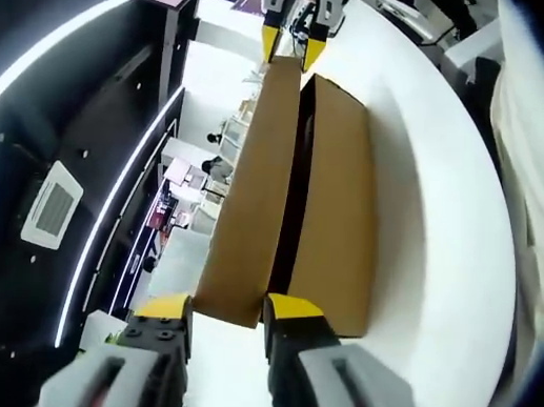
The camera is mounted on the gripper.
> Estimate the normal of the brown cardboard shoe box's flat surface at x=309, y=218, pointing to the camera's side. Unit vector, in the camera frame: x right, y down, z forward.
x=0.51, y=-0.29, z=-0.81
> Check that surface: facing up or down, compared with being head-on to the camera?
up
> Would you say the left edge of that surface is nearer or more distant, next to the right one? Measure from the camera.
nearer
